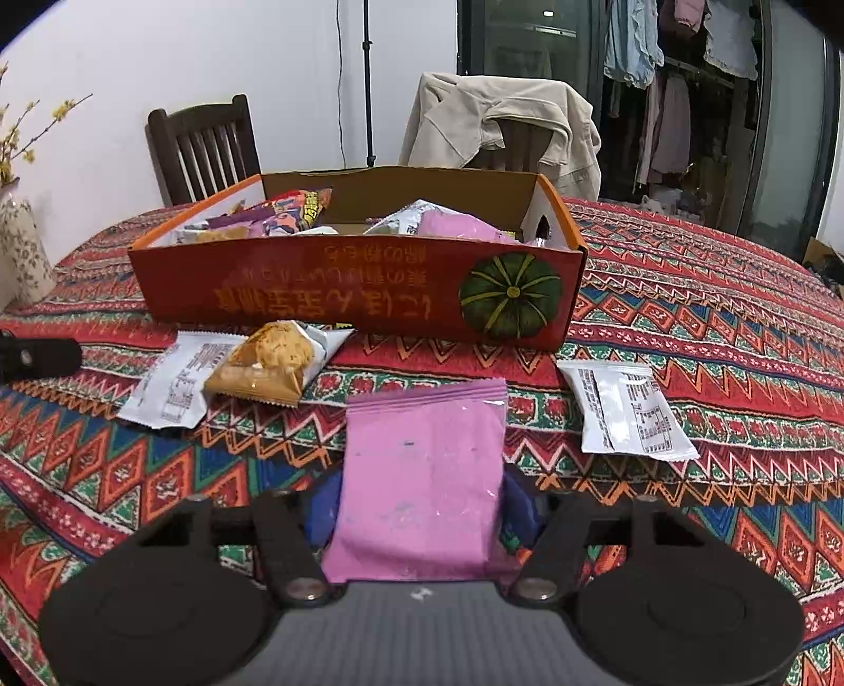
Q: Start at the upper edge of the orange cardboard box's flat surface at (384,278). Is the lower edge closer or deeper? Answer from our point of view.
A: deeper
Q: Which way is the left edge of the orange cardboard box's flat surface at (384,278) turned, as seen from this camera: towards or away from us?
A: away
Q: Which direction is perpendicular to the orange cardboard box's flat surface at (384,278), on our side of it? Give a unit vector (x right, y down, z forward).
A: [-0.16, 0.63, -0.76]
